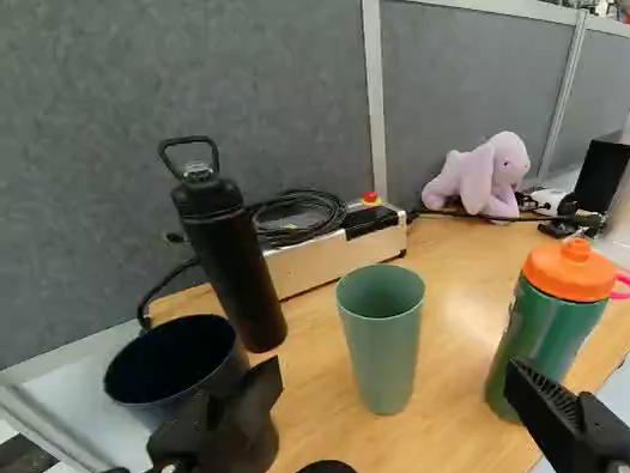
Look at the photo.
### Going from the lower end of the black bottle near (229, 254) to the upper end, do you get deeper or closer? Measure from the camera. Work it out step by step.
Ends: upper (179, 137); lower (270, 348)
Axis, lower to upper (right, down, forward): x=-0.20, y=-0.92, z=-0.34
Result: Closer

